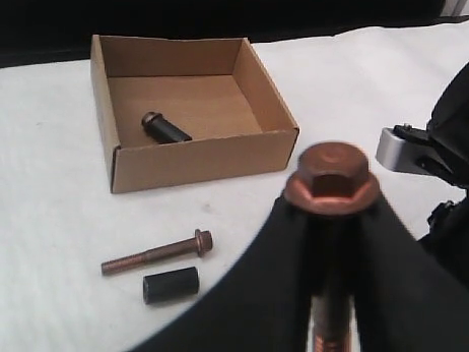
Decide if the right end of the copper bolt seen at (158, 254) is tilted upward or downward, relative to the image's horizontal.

upward

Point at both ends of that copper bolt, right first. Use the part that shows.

(212, 240) and (101, 269)

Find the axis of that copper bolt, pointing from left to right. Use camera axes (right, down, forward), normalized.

(0.94, -0.17, 0.28)

